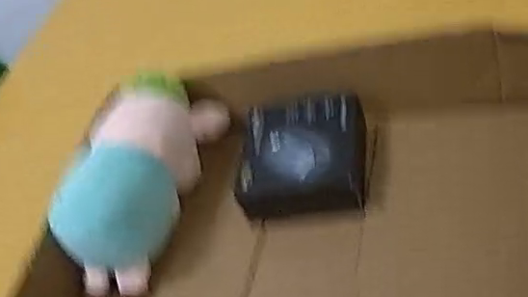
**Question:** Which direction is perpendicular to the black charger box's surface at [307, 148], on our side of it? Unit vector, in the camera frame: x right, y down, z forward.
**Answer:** x=-0.33, y=-0.63, z=-0.70

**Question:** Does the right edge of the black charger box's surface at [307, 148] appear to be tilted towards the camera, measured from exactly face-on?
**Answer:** Yes

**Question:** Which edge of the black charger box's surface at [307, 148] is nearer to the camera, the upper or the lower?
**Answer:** Lower

